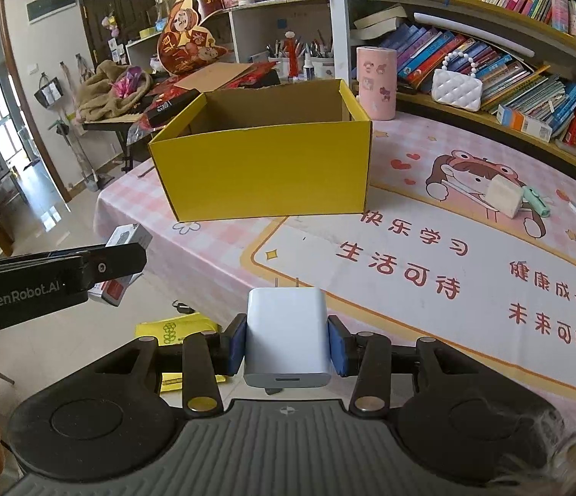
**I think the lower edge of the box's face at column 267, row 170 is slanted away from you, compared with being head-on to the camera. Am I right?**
yes

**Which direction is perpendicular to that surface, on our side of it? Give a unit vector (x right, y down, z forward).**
(-0.04, 0.72, -0.69)

